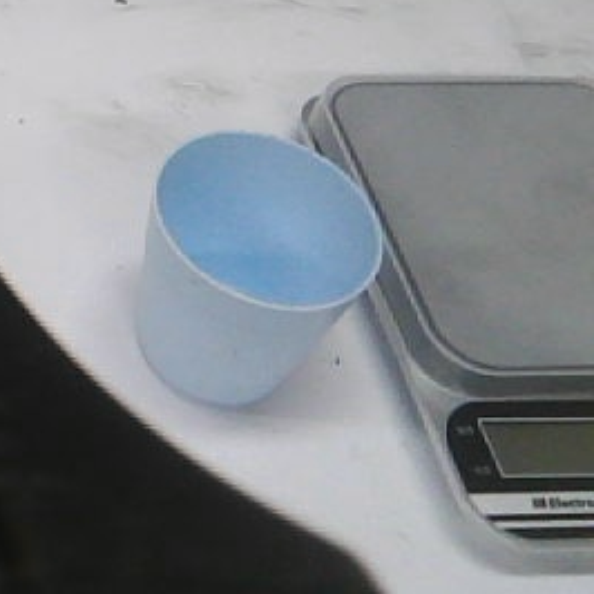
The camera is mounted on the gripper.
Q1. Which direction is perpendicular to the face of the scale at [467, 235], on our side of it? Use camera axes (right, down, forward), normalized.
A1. (0.28, -0.55, -0.79)

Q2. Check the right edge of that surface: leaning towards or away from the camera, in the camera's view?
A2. Away from the camera

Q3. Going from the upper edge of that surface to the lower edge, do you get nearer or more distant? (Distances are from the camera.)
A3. Nearer

